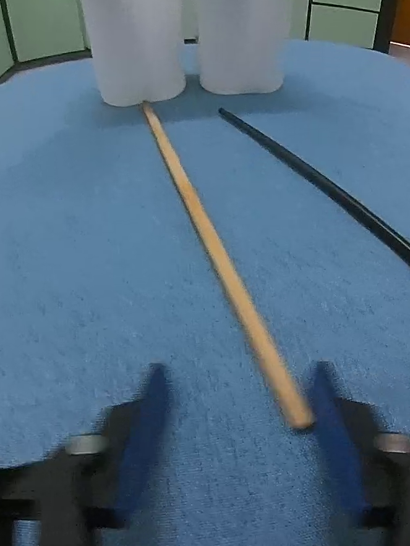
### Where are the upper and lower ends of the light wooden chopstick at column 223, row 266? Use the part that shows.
column 144, row 104 and column 304, row 428

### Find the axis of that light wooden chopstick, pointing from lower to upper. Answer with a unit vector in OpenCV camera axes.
[-0.33, -0.73, 0.60]

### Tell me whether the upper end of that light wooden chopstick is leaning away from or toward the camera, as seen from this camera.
Away.

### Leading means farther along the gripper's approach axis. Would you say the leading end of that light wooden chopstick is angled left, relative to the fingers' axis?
Yes.

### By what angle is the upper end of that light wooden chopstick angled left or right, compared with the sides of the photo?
26 degrees left.

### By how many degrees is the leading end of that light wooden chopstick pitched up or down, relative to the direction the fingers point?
37 degrees up.

